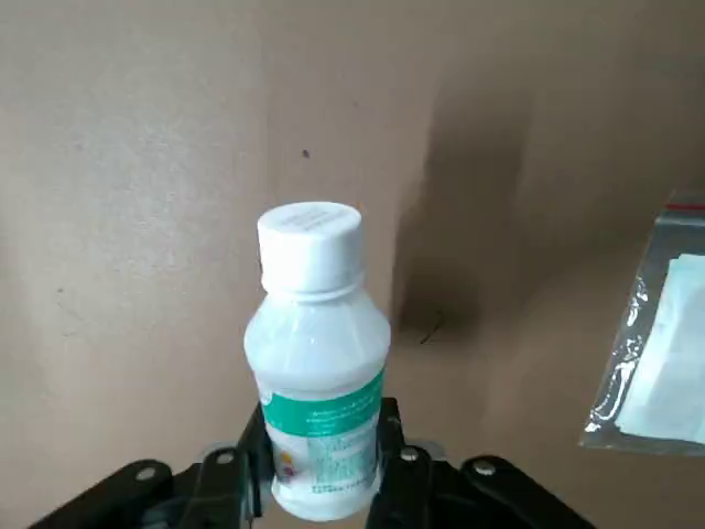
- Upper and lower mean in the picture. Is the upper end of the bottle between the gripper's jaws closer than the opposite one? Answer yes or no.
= yes
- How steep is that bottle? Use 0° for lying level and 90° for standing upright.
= 10°
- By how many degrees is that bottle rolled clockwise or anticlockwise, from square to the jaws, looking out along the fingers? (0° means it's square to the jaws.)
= 3° anticlockwise
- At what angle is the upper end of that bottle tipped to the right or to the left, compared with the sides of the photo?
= 5° to the left
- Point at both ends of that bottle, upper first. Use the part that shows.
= [305, 202] and [333, 519]
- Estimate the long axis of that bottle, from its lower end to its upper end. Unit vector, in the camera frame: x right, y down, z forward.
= x=-0.06, y=-0.97, z=-0.25
